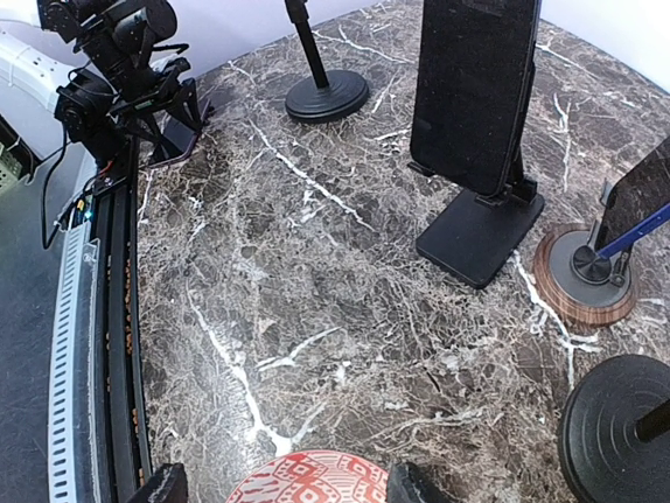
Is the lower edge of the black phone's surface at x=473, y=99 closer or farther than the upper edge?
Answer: Farther.
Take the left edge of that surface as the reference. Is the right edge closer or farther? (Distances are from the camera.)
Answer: Closer.
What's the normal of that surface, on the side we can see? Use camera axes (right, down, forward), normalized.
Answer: (-0.68, 0.43, -0.60)
